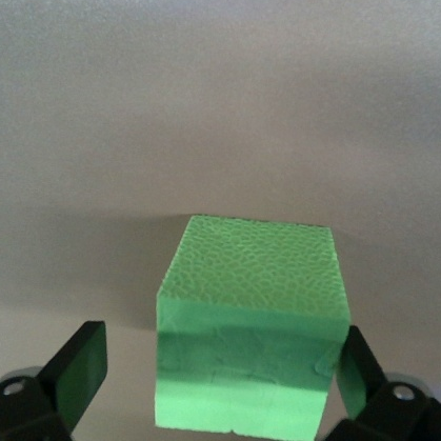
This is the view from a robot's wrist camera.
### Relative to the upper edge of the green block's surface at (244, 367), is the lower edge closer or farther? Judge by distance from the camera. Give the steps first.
Normal (right, down, forward): x=-0.13, y=0.43, z=-0.89
Result: farther

